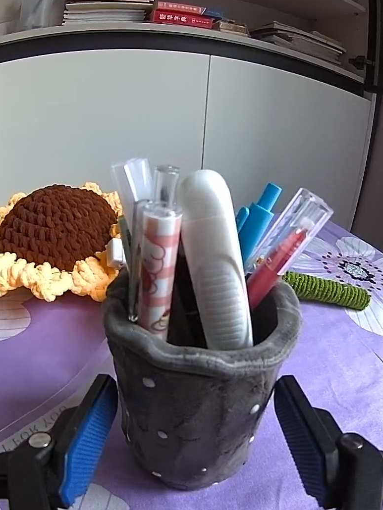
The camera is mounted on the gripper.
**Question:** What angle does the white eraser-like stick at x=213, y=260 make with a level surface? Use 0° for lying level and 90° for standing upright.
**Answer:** 72°

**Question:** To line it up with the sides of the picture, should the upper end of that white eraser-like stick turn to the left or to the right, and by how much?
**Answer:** turn it right by 10°

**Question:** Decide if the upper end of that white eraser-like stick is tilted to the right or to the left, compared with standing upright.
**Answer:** left

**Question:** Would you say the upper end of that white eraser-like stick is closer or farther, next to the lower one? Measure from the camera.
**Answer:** closer

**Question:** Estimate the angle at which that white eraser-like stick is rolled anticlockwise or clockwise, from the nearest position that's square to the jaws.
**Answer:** anticlockwise by 11°

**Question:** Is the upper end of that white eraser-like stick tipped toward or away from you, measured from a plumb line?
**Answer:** away

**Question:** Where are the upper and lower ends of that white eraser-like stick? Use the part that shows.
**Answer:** x=197, y=171 and x=228, y=351

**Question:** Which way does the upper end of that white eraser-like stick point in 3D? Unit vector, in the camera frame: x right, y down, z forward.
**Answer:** x=-0.19, y=-0.95, z=-0.24

